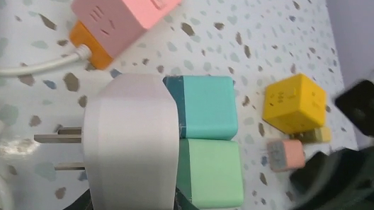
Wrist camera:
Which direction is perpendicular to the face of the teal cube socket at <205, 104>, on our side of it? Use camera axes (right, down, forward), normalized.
(0.16, -0.43, -0.89)
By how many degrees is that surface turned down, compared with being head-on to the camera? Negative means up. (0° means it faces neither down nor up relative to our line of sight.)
-26
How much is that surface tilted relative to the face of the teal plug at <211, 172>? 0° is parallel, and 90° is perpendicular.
4 deg
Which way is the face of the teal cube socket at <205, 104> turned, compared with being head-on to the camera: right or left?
right
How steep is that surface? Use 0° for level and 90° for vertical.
29 deg
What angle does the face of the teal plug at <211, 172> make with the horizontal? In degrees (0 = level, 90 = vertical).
25 deg
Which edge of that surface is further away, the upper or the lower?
the upper edge
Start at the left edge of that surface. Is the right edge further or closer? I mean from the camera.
further
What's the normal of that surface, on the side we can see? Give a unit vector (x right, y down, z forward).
(0.23, -0.42, -0.88)
